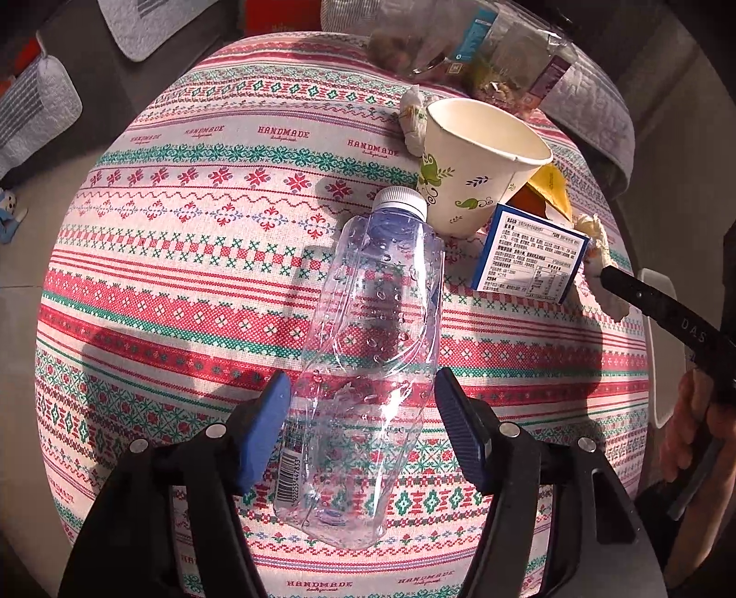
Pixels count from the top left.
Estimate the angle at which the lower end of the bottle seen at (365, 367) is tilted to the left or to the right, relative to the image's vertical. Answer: 15 degrees left
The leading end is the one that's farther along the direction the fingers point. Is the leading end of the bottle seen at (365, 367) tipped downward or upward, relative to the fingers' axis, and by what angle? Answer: 56 degrees up
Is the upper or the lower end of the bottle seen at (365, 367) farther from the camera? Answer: upper
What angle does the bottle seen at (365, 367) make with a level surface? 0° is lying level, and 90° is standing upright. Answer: 1 degree
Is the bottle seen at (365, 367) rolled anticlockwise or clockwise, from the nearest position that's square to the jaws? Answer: clockwise
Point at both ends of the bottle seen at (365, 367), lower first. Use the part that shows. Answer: (316, 542) and (410, 188)
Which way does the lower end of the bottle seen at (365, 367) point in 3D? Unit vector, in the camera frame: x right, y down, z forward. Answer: (-0.25, 0.91, -0.34)
